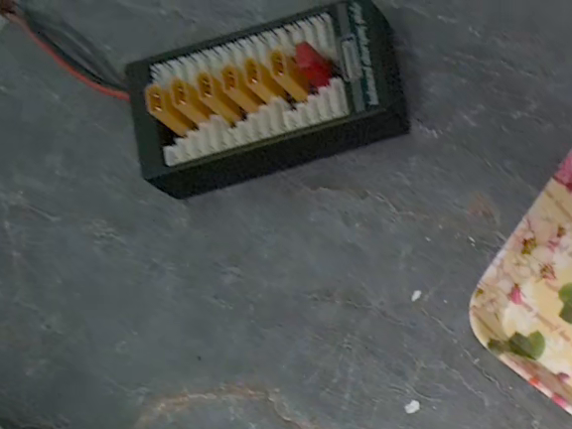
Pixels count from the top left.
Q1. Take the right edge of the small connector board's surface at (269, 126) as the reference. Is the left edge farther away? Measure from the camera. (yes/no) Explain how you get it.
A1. Normal (right, down, forward): (-0.60, -0.43, -0.67)
Result: Yes

